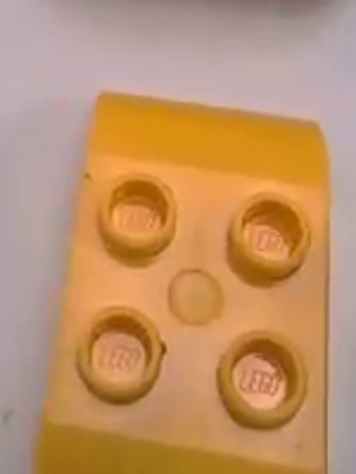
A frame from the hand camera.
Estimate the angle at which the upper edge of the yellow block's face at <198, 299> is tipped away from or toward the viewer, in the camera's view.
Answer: away from the viewer by 14°
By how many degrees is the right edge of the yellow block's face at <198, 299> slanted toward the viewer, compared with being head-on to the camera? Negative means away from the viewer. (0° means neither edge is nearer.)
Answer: -7
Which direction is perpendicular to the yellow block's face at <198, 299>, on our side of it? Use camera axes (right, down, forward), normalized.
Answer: (0.11, -0.30, -0.95)
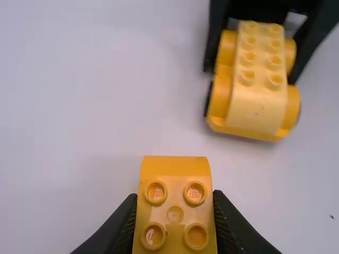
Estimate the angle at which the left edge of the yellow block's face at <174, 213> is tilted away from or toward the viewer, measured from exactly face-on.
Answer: toward the viewer by 1°
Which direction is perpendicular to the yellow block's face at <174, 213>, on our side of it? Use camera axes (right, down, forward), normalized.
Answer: (-0.01, -0.47, -0.88)
